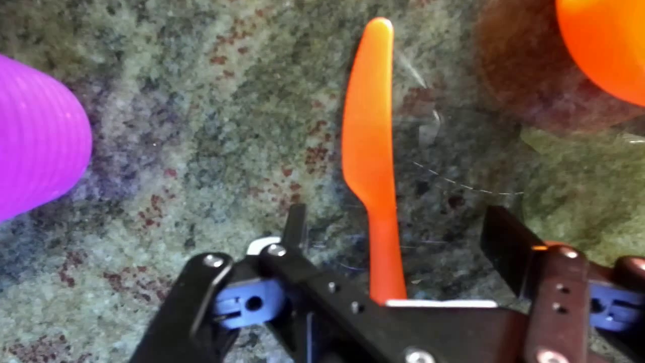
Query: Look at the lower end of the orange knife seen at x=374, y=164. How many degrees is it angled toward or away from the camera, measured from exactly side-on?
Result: 4° away
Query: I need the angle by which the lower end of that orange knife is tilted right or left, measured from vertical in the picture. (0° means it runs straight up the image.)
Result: 4° right
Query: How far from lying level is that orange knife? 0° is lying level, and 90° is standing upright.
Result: 1°
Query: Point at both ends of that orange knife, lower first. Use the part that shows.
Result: x=384, y=304 and x=363, y=19
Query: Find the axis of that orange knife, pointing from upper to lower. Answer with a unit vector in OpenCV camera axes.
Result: (0.09, 0.99, 0.09)
